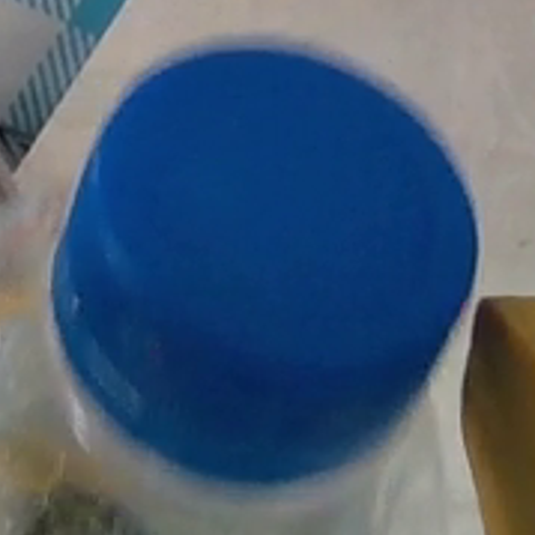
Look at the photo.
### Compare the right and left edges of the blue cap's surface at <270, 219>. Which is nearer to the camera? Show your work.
Normal (right, down, forward): [0.15, -0.40, -0.91]
Result: left

